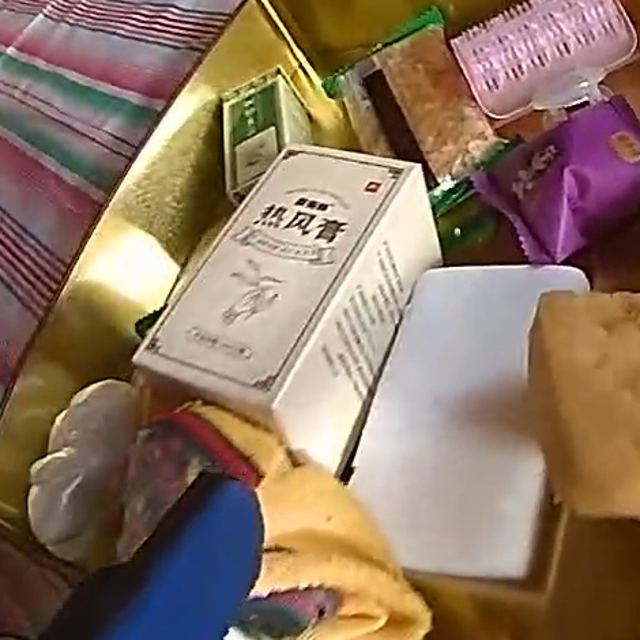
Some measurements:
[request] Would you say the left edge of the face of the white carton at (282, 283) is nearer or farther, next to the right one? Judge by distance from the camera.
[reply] farther
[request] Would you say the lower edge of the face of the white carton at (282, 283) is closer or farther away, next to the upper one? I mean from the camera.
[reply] closer
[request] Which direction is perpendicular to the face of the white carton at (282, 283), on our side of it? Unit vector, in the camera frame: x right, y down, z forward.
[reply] [-0.25, -0.61, -0.75]
